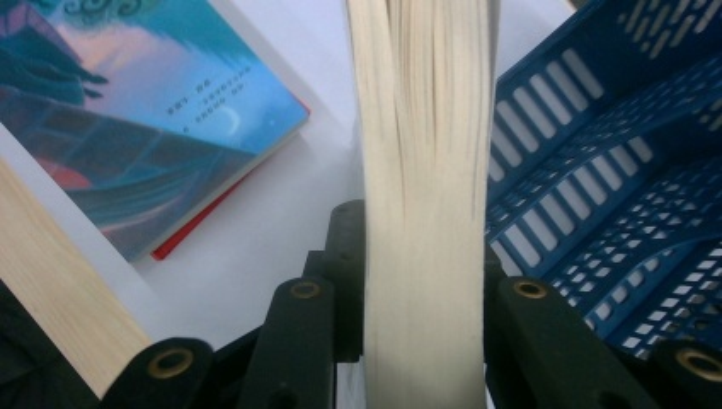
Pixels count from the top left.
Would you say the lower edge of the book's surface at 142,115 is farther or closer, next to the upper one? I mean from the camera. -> Closer
